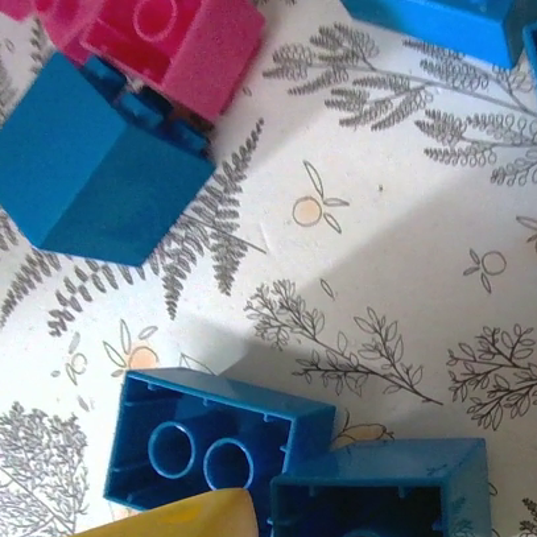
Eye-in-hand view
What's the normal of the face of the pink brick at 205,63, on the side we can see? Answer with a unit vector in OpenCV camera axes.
x=0.72, y=0.48, z=-0.50
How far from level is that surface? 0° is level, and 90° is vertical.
88 degrees.
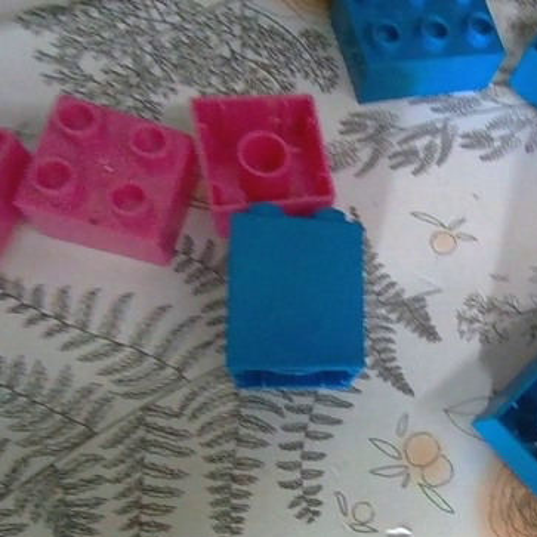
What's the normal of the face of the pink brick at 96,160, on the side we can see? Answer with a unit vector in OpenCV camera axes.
x=-0.03, y=-0.32, z=-0.95
